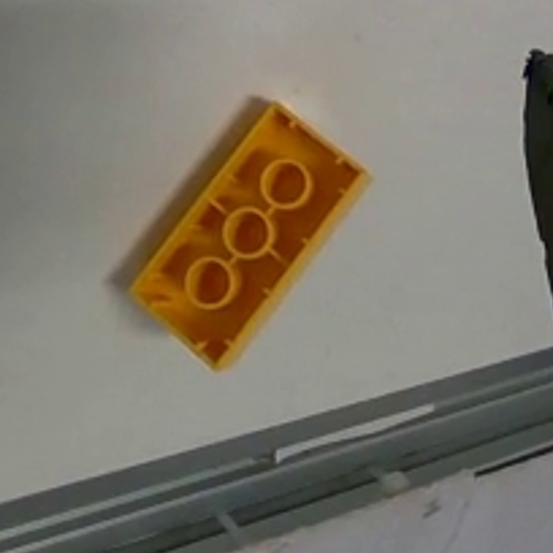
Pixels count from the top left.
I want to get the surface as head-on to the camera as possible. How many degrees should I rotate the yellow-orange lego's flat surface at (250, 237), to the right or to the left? turn it right by 17 degrees
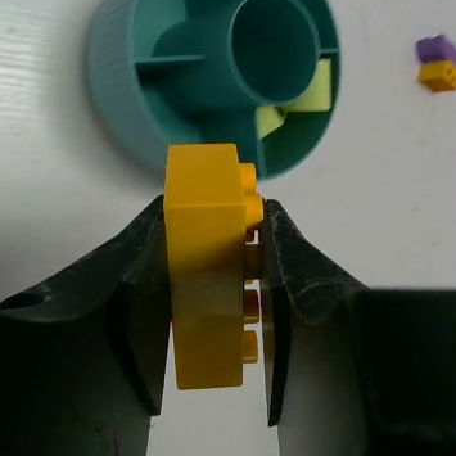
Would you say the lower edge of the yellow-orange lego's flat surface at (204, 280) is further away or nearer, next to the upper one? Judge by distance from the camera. further away
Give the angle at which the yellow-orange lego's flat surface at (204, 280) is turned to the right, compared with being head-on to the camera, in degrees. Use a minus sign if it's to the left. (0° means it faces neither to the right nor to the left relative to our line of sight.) 2
